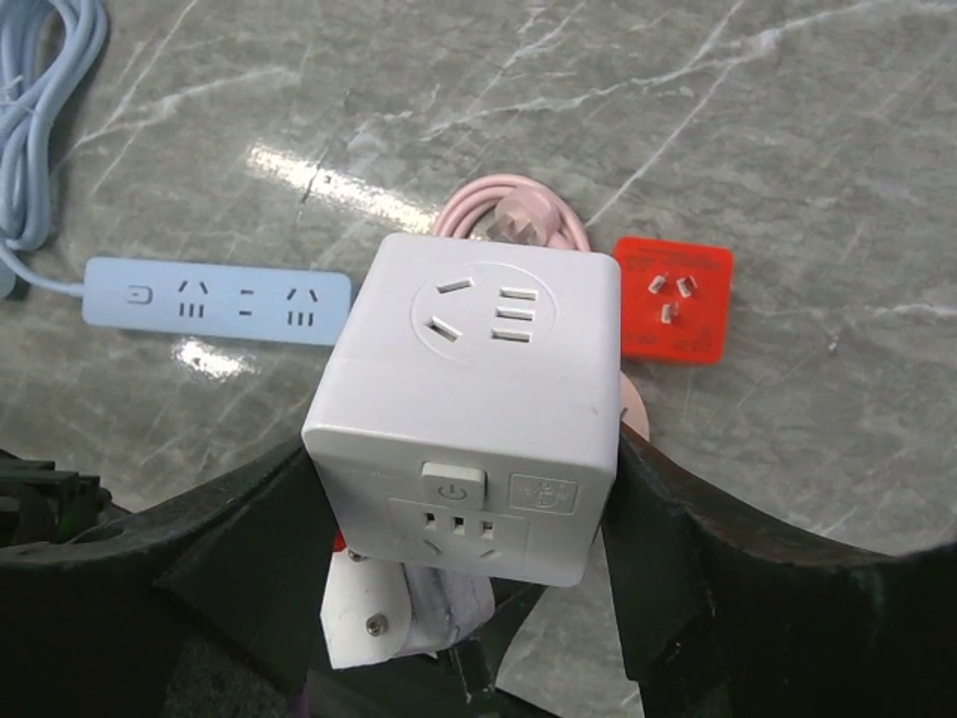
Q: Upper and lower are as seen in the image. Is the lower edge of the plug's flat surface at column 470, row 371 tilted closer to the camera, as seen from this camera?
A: Yes
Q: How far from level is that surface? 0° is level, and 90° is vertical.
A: 41°
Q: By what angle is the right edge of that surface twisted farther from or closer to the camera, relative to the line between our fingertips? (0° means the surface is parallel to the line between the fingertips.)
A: 0°
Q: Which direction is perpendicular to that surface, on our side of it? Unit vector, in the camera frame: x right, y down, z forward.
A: (-0.02, -0.64, -0.77)
